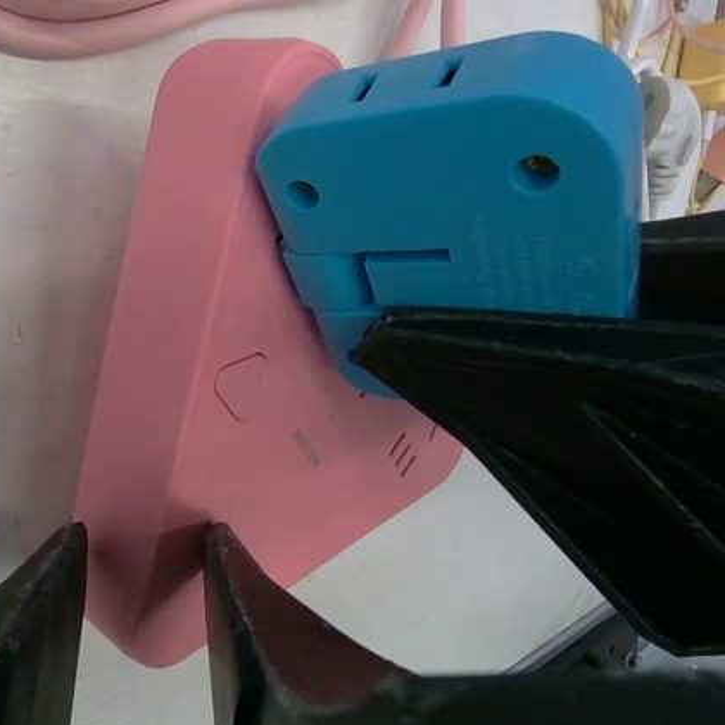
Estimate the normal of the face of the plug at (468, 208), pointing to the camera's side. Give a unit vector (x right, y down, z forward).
(-0.35, 0.74, -0.58)
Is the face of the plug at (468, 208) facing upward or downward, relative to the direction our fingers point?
Downward.
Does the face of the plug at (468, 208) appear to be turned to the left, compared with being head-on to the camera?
Yes.
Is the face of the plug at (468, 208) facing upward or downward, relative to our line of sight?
Downward.
